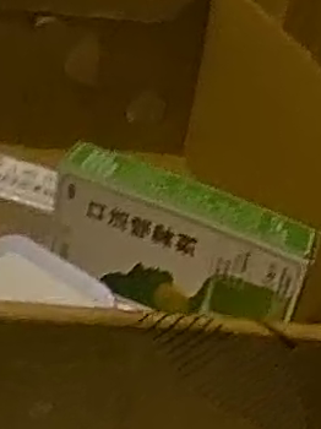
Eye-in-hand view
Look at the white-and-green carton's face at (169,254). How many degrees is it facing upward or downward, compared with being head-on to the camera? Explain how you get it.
Normal (right, down, forward): [-0.28, 0.36, -0.89]
Result: Downward by 24°.

